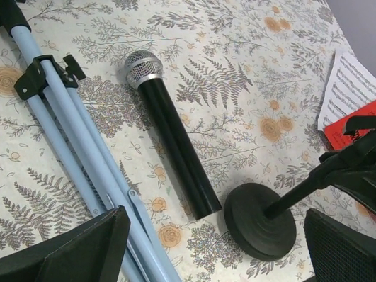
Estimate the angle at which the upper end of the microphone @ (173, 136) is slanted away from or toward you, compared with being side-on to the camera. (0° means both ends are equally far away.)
away by 16°
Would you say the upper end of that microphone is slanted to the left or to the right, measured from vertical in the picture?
left
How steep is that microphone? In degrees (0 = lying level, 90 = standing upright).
4°
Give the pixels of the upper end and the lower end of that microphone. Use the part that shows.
(134, 52) and (210, 214)
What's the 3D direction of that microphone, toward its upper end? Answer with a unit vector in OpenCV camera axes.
(-0.42, -0.88, 0.22)
